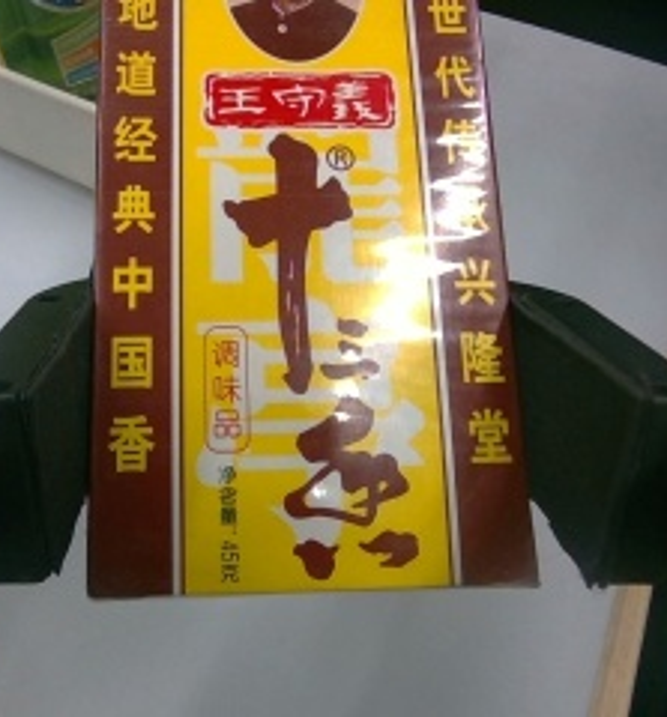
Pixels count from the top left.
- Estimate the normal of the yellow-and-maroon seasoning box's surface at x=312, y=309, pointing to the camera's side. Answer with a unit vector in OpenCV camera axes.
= x=0.15, y=-0.21, z=-0.96
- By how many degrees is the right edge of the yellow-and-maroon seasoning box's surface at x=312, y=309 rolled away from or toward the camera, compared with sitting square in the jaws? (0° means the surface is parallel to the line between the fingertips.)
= away by 2 deg
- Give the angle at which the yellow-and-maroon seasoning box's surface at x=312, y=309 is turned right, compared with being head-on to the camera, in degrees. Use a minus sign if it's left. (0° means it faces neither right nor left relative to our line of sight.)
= 7
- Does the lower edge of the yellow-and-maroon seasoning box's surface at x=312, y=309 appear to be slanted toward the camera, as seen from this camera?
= yes
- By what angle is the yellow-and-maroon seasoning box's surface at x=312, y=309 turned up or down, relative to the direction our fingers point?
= up by 30 deg
